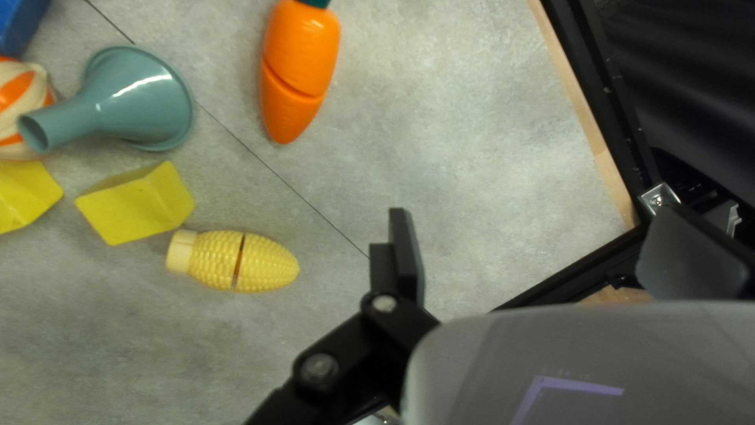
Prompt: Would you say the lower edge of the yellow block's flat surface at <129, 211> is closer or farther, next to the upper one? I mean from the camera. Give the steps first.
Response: Normal (right, down, forward): (0.16, 0.53, -0.83)
Result: farther

